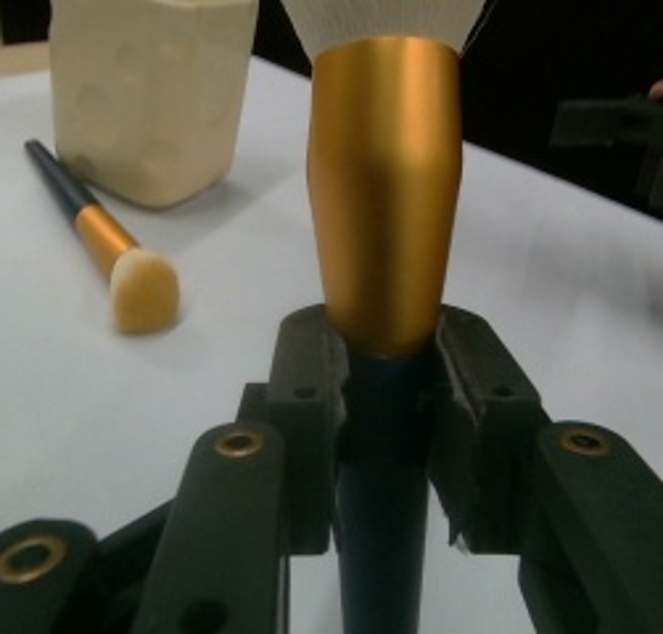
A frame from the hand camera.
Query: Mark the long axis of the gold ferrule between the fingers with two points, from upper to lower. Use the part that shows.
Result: (384, 38) and (381, 355)
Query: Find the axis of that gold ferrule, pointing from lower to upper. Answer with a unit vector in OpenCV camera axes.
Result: [-0.02, -0.94, -0.33]
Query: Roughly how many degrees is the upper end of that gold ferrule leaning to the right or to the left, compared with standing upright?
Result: Left by 19 degrees.
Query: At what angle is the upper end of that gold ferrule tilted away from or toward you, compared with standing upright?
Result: Away by 16 degrees.
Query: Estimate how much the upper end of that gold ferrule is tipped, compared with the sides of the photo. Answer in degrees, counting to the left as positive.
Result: -1
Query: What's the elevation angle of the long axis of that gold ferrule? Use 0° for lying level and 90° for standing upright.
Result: 66 degrees.
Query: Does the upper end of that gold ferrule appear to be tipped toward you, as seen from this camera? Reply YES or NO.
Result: YES
